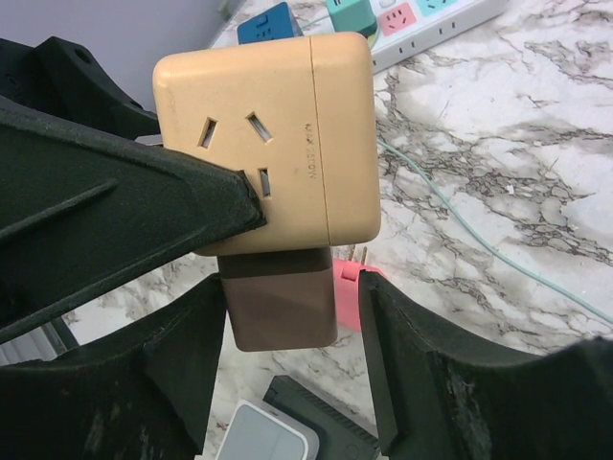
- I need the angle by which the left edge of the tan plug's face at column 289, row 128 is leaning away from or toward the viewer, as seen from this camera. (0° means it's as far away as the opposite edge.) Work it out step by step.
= Normal (right, down, forward): x=-0.05, y=0.25, z=-0.97
Result: 5° away from the viewer.
